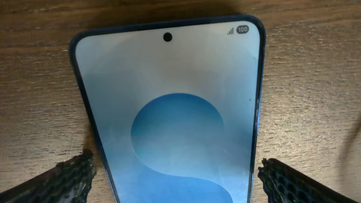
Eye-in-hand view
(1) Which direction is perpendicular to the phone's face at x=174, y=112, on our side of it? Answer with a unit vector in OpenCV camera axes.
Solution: [0.06, 0.38, -0.92]
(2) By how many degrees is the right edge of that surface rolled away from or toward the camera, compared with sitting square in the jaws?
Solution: Away from the camera by 4 degrees.
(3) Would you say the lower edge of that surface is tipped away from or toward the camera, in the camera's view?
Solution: Away from the camera.
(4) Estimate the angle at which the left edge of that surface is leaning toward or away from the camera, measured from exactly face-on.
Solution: Toward the camera by 2 degrees.
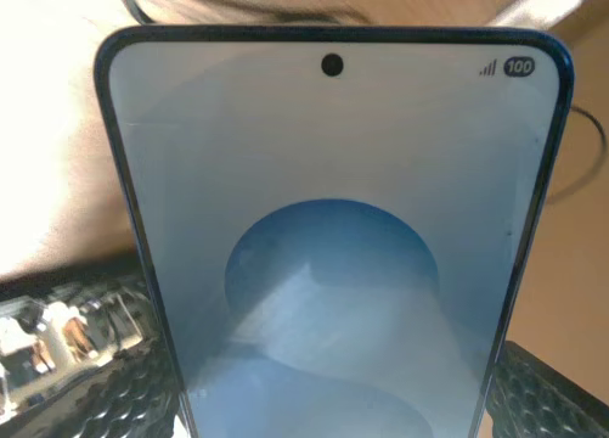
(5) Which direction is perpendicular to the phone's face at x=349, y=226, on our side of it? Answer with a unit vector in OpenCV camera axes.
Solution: [-0.10, 0.45, -0.88]
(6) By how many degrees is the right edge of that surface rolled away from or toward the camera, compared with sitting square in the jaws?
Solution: Toward the camera by 1 degree.
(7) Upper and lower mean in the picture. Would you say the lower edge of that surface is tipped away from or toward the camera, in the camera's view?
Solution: Away from the camera.
